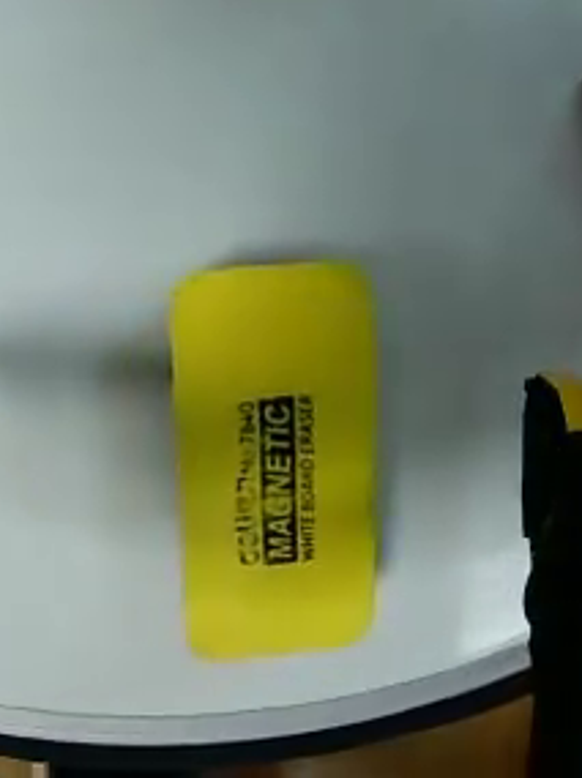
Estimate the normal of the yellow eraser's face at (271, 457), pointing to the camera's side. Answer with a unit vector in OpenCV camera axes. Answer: [0.18, 0.16, -0.97]
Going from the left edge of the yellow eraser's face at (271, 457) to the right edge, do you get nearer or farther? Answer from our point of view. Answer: Farther.
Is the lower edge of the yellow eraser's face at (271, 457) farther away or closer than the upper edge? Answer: Farther away.
